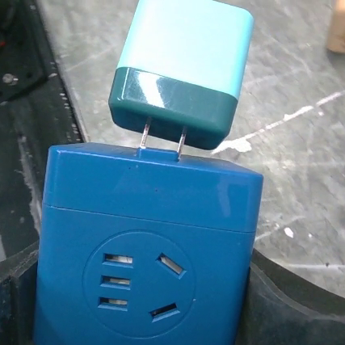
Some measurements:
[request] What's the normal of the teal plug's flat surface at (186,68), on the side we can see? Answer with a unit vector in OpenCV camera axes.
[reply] (0.08, -0.17, -0.98)
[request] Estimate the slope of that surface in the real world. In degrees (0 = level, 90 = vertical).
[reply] 21 degrees.
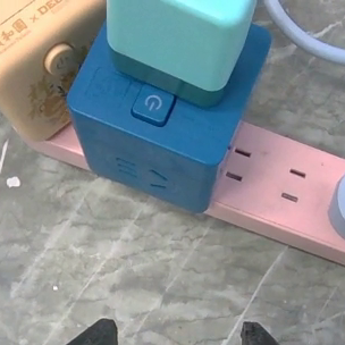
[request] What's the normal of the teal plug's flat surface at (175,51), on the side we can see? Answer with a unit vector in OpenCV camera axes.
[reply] (-0.34, 0.83, -0.44)
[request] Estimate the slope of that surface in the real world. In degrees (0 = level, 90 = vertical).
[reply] 77 degrees.
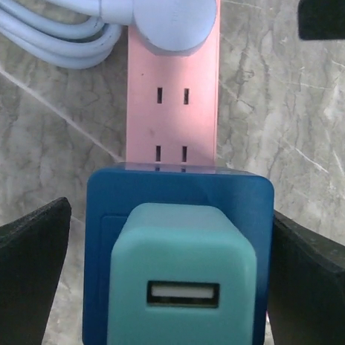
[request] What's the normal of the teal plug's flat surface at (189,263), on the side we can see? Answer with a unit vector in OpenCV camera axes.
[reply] (0.03, 0.00, -1.00)
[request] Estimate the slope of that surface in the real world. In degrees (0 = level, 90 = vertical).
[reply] 15 degrees.
